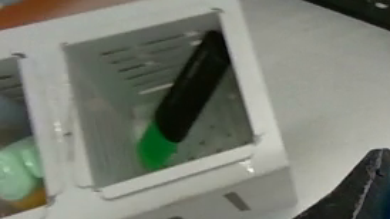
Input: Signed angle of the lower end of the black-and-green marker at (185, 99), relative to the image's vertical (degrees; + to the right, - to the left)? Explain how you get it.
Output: Ends: lower (144, 167); upper (226, 35)
Result: -32
